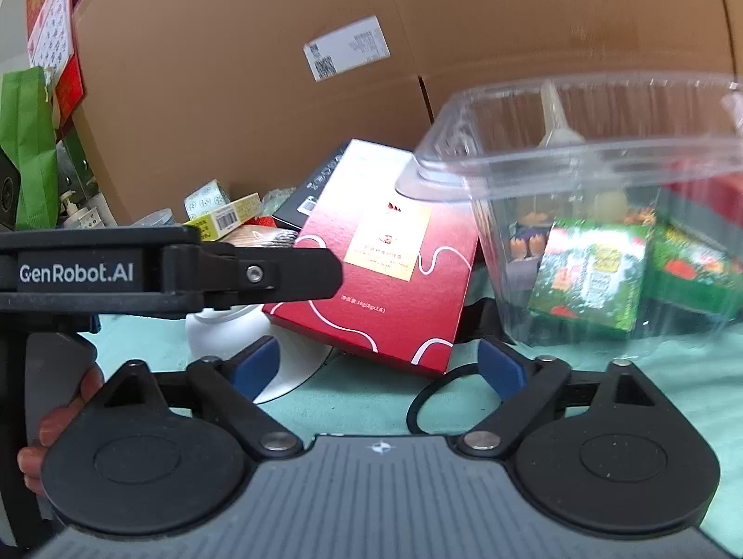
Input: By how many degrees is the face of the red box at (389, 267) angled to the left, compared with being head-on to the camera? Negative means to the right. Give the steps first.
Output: Normal (right, down, forward): (0.01, -0.43, -0.90)
Result: -4
